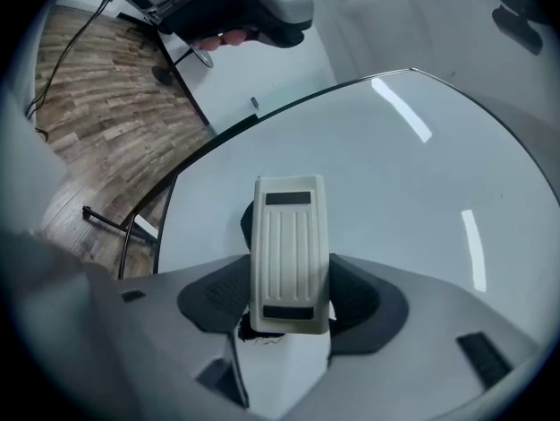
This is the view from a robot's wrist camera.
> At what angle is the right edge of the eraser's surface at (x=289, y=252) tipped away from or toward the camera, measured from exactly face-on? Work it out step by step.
Normal (right, down, forward): [-0.14, -0.25, -0.96]
Result: toward the camera by 4°
